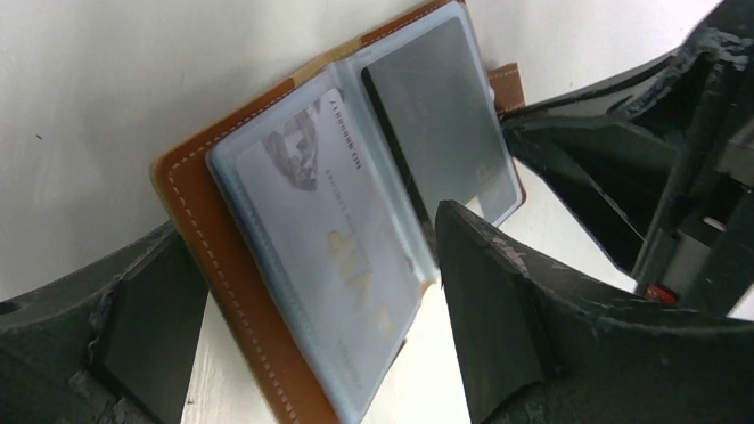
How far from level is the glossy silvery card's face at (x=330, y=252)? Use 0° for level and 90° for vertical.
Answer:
16 degrees.
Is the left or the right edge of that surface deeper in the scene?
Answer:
The right edge.
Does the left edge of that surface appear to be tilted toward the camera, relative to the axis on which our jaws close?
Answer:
Yes.
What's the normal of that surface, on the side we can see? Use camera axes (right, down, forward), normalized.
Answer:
(0.80, -0.02, -0.60)
